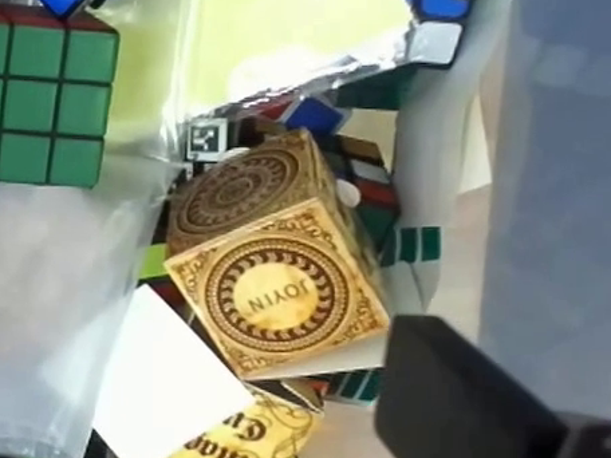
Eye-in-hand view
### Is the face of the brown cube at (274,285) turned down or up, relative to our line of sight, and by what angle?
Down by 28 degrees.

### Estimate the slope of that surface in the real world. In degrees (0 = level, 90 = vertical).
13 degrees.

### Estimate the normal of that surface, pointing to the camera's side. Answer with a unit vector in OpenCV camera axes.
[-0.03, 0.42, -0.91]

